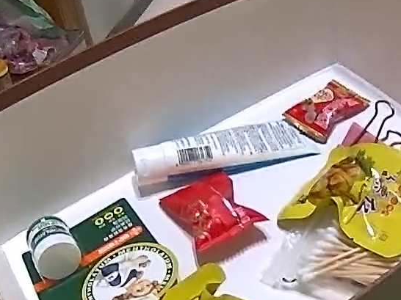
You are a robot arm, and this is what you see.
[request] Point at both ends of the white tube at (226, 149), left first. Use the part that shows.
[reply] (134, 166) and (319, 133)
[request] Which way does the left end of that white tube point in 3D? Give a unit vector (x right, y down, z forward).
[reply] (-0.95, 0.17, -0.24)
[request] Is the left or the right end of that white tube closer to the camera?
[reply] Left.
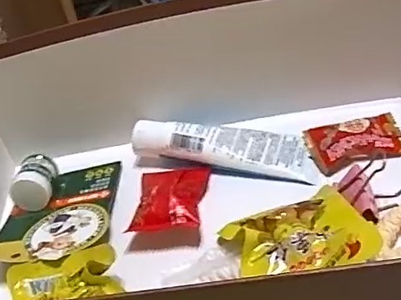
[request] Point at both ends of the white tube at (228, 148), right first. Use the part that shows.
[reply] (323, 164) and (132, 133)
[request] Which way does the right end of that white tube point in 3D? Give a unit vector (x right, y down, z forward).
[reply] (0.96, 0.16, -0.22)
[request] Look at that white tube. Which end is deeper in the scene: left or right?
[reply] Left.
